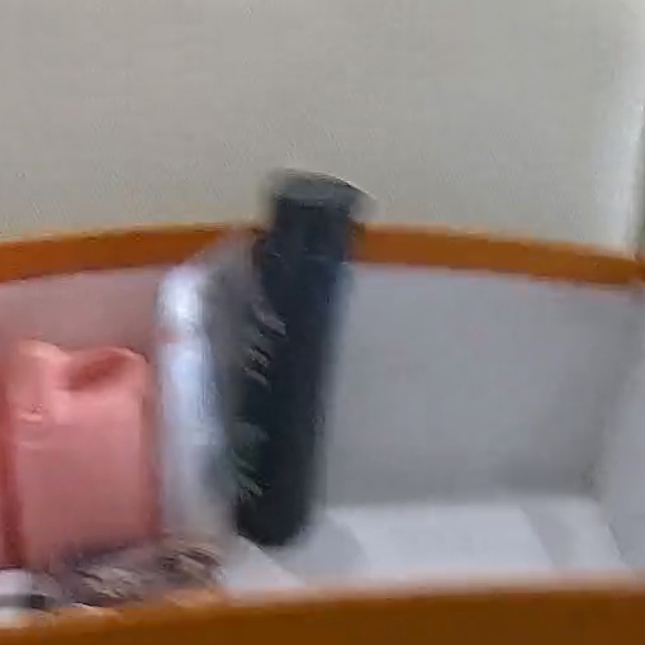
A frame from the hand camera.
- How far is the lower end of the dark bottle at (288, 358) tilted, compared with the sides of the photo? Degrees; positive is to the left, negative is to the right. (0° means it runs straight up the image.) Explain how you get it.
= Ends: lower (271, 545); upper (320, 174)
Result: 8
